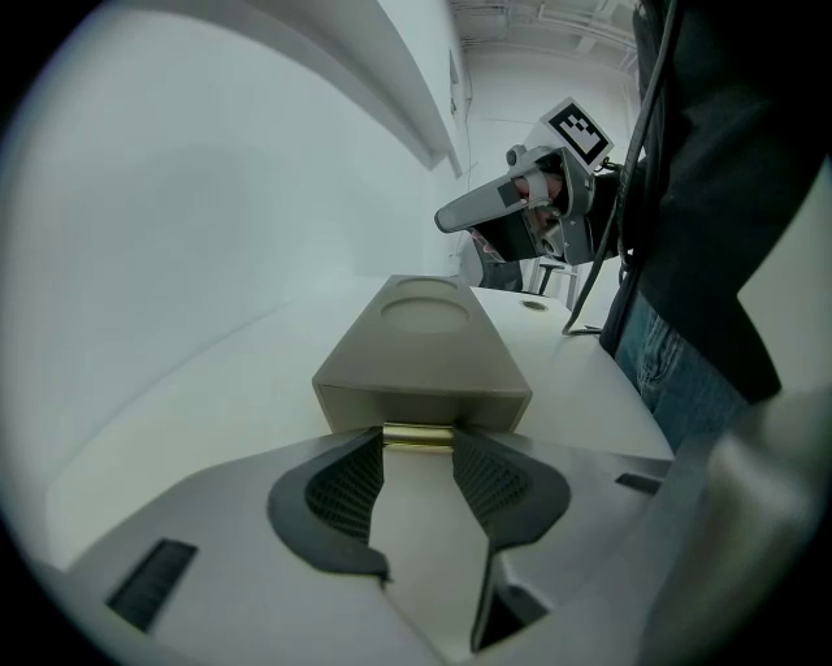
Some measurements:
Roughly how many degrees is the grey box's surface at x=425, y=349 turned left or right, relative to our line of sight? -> right by 2°
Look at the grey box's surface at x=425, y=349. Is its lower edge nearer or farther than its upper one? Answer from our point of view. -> nearer
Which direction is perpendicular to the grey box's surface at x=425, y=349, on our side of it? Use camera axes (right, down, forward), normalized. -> (0.00, -0.85, -0.52)
